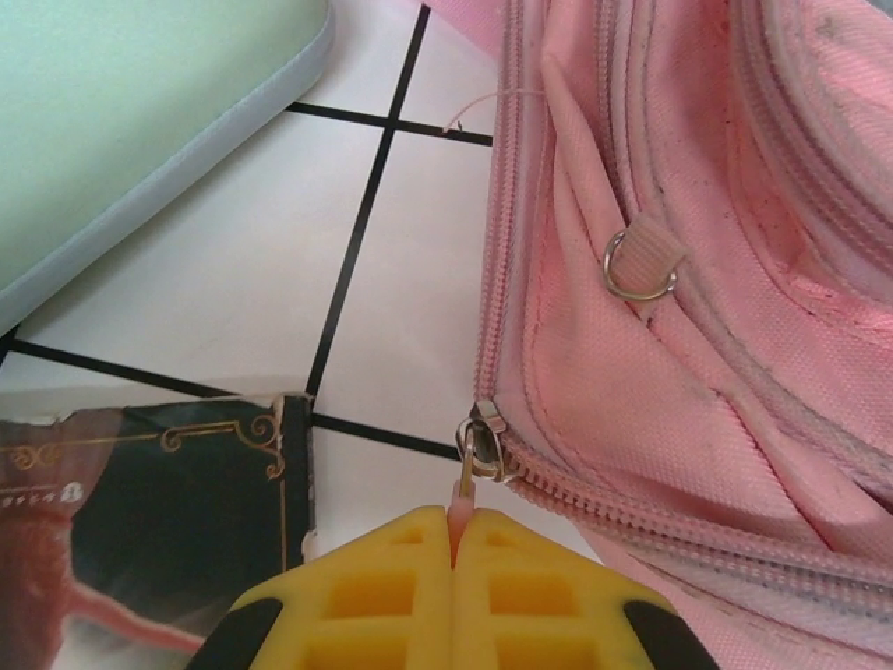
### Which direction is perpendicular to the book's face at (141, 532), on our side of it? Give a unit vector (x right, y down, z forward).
[0.04, -0.24, -0.97]

